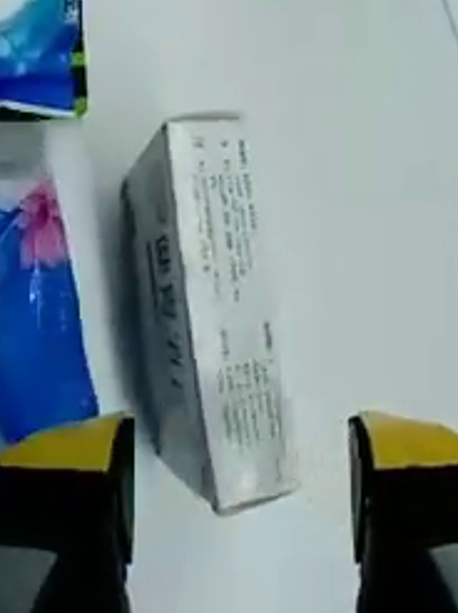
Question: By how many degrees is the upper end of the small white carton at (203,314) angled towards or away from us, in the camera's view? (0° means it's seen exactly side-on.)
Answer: 2° towards.

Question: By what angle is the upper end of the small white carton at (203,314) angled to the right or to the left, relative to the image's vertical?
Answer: 8° left.

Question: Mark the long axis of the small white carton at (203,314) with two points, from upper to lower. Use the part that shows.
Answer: (180,116) and (232,509)

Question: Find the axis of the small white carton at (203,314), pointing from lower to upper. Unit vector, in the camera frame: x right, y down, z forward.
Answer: x=-0.13, y=-0.99, z=-0.02

